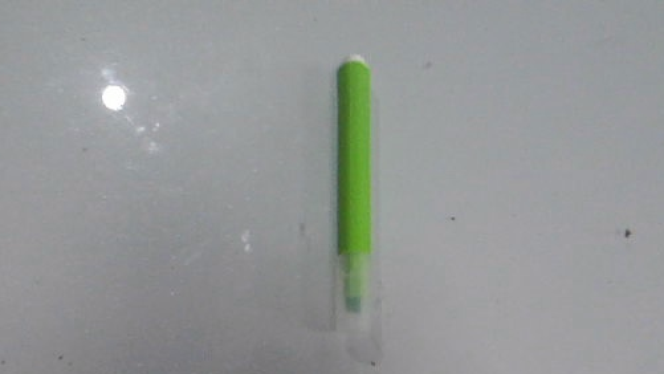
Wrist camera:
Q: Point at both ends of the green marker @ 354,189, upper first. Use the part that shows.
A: 354,56 and 354,313
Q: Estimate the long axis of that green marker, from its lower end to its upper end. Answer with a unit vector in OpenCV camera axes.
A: [0.00, -0.94, 0.34]
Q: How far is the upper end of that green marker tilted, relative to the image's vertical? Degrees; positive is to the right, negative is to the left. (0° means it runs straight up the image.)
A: 0
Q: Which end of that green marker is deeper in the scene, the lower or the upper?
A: upper
